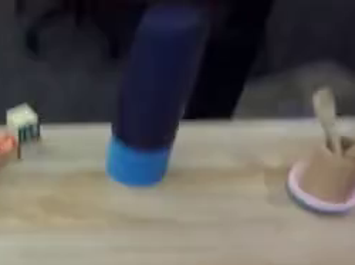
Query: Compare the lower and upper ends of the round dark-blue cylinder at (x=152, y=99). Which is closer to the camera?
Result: the upper end
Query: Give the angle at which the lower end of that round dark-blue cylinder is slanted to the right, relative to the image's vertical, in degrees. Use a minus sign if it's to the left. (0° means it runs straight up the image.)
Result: -16
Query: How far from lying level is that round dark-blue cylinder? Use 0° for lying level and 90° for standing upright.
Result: 84 deg
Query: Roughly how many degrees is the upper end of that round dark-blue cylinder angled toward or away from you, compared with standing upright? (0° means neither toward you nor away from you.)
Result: 5 deg away from me
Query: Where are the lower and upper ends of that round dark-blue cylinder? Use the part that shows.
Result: (x=127, y=184) and (x=180, y=4)
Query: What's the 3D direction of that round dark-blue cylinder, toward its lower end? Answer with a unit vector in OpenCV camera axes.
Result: x=-0.25, y=0.81, z=0.53
